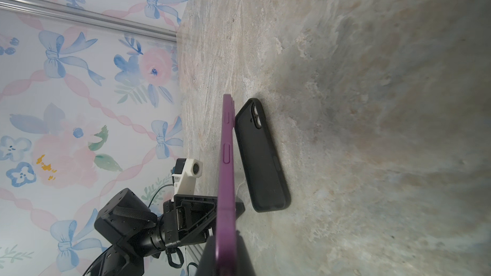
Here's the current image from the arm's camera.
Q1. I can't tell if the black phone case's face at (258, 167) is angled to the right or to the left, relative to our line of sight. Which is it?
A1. to the left

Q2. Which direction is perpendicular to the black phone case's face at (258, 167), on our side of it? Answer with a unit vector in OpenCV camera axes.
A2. (-0.83, 0.01, -0.55)

